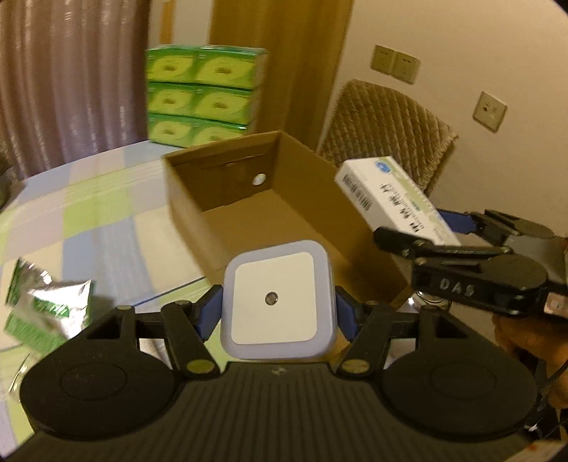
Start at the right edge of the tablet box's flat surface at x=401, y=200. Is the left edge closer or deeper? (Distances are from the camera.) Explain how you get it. Normal (right, down, forward): [0.25, -0.56, -0.79]
Result: Closer
